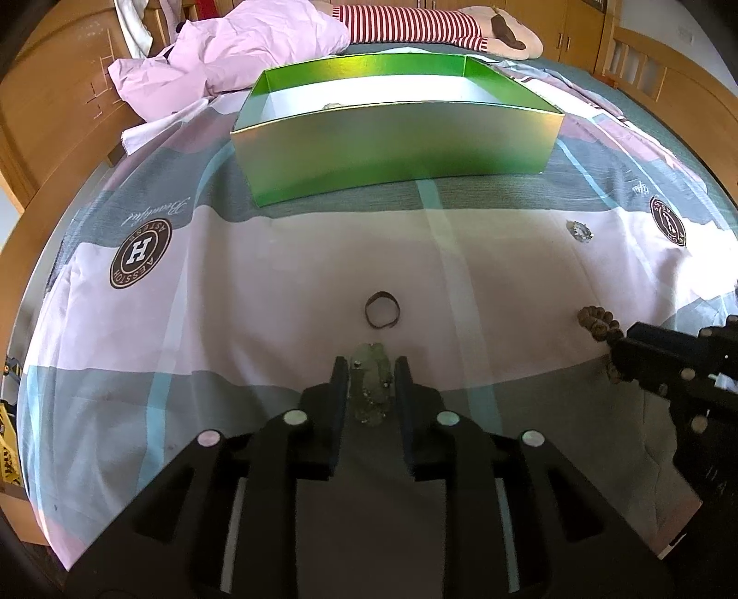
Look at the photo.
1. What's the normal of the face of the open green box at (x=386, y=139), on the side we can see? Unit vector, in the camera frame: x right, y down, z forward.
x=0.19, y=0.85, z=-0.49
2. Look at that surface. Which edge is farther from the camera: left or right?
Right
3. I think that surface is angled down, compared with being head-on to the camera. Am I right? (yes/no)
Yes
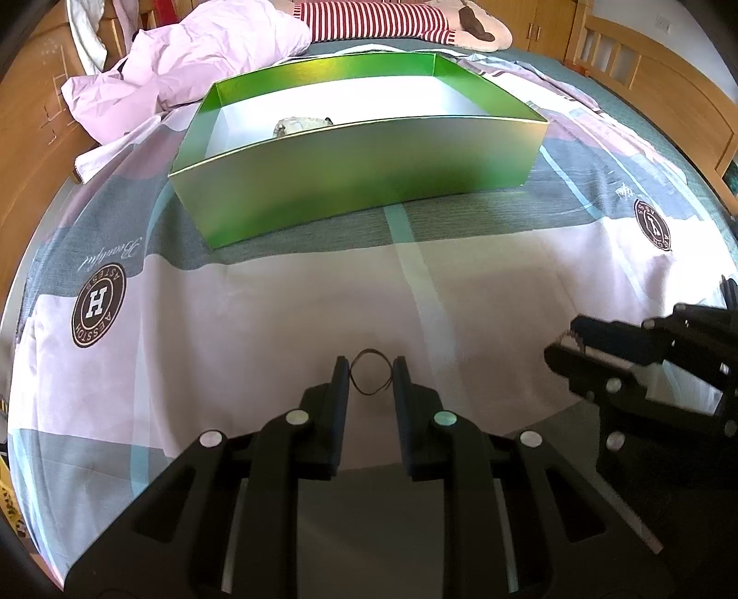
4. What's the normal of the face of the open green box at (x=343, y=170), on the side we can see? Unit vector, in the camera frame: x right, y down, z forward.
x=0.29, y=0.84, z=-0.45
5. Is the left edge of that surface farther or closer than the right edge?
Closer
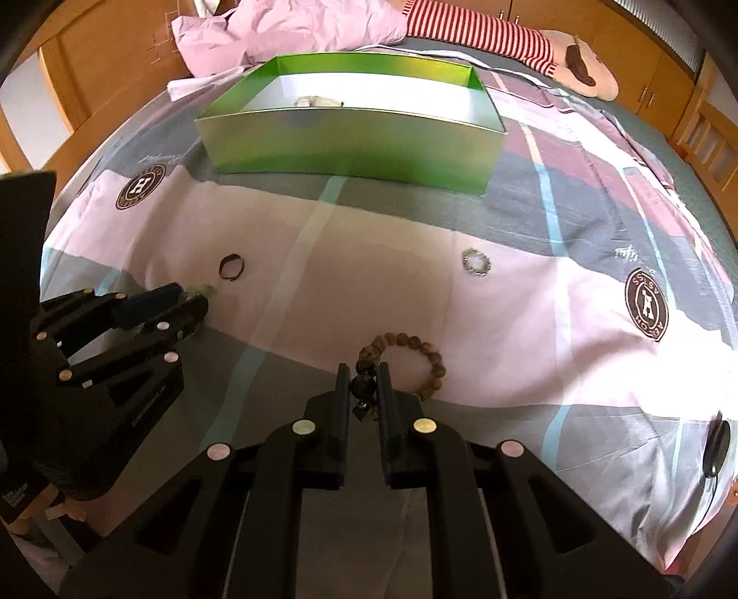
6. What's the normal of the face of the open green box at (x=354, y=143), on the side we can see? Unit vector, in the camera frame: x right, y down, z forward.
x=-0.15, y=0.88, z=-0.44
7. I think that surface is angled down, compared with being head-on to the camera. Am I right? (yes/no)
Yes
